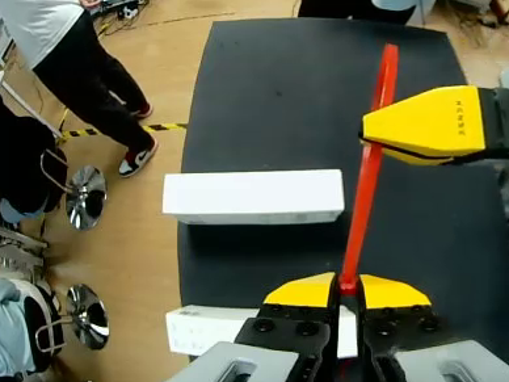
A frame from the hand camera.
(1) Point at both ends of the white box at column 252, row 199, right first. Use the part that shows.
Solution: column 342, row 196 and column 162, row 198
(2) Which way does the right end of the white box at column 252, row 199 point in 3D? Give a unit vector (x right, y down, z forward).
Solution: x=0.99, y=-0.02, z=-0.14
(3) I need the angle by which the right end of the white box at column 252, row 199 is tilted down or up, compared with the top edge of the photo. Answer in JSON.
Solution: {"direction": "up", "degrees": 1}
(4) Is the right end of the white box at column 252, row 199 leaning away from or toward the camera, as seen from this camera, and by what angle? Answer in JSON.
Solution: {"direction": "toward", "degrees": 9}
